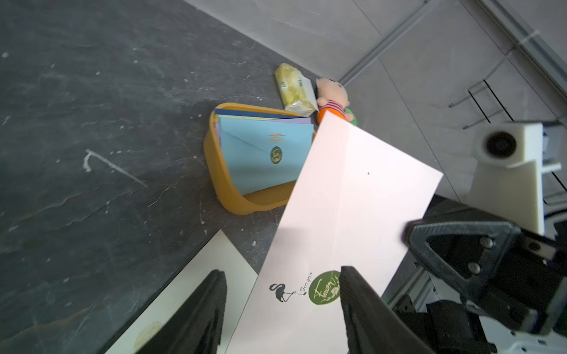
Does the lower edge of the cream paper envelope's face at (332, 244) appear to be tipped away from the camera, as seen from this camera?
Yes
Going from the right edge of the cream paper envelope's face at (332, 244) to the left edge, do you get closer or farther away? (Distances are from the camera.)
Closer
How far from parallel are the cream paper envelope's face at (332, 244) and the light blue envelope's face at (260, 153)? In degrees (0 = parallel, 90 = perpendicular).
34°
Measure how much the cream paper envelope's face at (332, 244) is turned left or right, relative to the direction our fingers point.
Right by 12°
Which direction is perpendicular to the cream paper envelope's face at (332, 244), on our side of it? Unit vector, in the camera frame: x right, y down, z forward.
(0.20, 0.24, -0.95)
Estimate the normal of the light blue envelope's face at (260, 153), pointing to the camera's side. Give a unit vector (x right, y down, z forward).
(0.72, 0.18, -0.68)
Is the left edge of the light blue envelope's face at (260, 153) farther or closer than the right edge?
Closer
